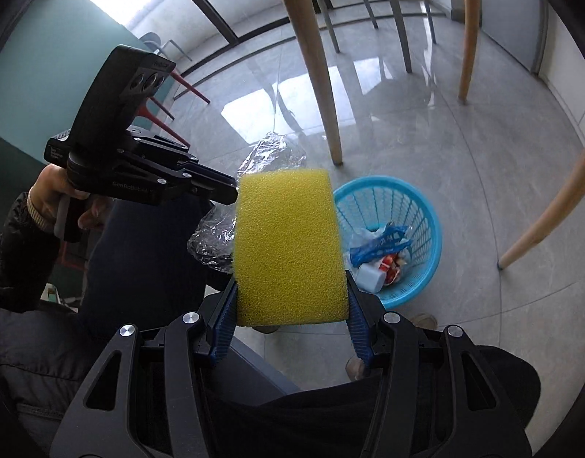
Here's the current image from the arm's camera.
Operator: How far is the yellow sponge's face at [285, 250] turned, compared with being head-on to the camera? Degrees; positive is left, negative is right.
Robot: 7
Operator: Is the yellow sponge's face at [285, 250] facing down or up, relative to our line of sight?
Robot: up
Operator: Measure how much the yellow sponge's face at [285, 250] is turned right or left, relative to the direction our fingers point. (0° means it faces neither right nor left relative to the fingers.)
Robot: 6° left
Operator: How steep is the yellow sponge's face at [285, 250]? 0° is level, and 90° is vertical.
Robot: 20°
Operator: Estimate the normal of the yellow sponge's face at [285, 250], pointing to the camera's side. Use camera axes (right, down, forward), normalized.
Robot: [-0.08, -0.37, -0.92]
